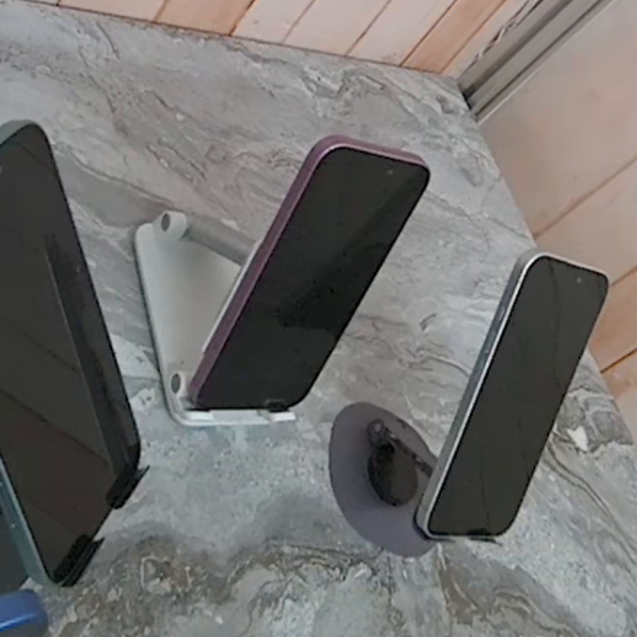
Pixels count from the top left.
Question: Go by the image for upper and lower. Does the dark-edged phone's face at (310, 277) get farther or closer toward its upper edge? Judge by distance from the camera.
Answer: Closer.

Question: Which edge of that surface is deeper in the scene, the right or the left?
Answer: The right edge.

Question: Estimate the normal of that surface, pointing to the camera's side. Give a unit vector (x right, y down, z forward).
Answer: (0.48, 0.65, -0.59)

